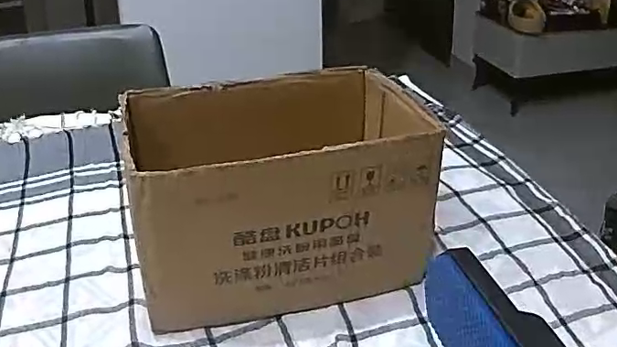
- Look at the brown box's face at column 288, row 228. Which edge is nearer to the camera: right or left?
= The left edge
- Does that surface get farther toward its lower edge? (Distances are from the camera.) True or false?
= True
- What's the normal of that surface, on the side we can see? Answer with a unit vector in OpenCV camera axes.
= [0.30, 0.50, -0.81]
